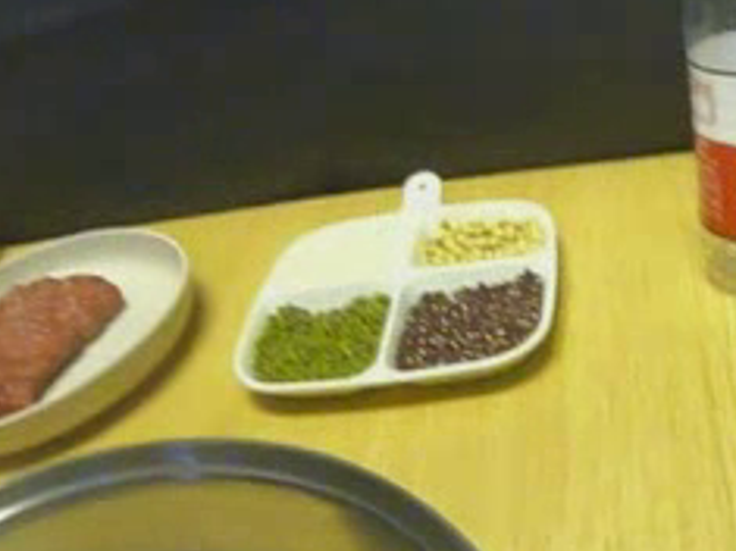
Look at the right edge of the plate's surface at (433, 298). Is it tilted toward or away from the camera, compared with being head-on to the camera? toward the camera
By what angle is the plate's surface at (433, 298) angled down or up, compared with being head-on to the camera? 55° up
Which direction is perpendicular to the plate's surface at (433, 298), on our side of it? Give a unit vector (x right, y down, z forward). x=-0.28, y=-0.81, z=-0.52
